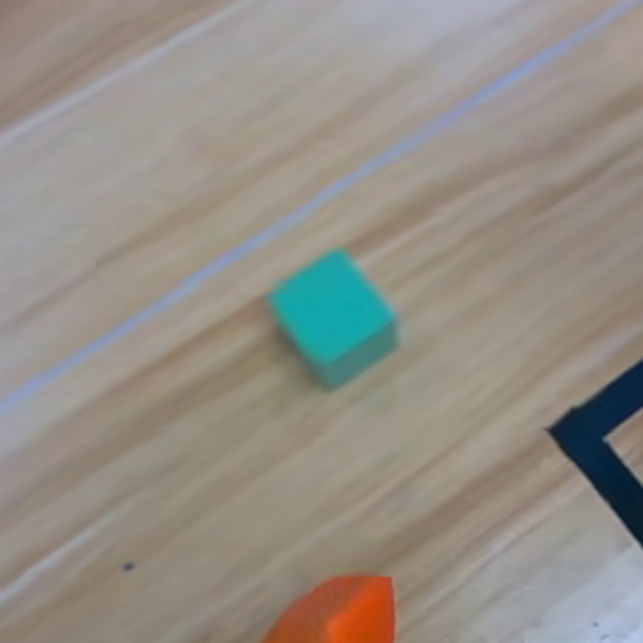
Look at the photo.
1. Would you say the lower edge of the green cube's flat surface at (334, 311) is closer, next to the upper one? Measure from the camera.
Yes
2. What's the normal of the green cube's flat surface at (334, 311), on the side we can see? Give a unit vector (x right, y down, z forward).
x=-0.12, y=-0.34, z=-0.93
